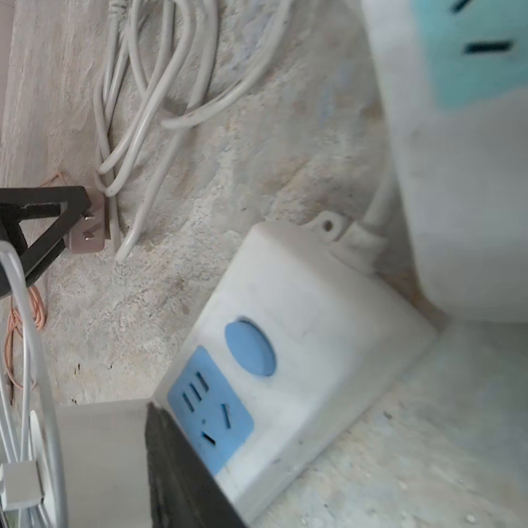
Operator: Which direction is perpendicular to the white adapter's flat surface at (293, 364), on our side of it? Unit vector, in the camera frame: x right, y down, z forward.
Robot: [-0.63, 0.01, -0.77]
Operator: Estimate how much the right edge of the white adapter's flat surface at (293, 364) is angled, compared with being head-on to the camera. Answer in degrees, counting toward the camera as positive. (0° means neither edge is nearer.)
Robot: 37
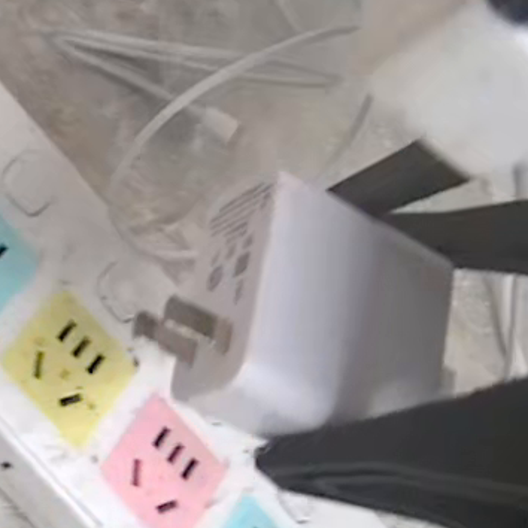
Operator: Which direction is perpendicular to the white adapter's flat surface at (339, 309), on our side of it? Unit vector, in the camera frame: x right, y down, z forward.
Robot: [0.61, -0.24, -0.76]
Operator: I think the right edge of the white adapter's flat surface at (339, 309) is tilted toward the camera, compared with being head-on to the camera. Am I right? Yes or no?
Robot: no
